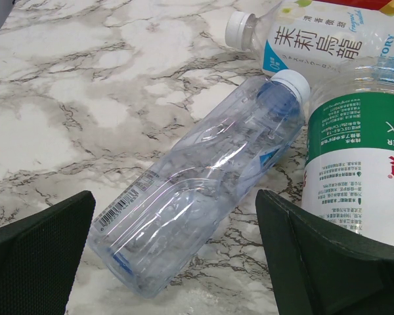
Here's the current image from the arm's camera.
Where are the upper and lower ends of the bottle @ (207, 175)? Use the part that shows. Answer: (303, 77) and (113, 272)
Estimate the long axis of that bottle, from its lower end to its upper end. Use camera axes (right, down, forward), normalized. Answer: [0.67, -0.66, 0.34]
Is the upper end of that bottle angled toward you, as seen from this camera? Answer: no
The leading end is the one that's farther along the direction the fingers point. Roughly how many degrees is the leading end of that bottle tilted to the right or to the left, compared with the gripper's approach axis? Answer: 44° to the right
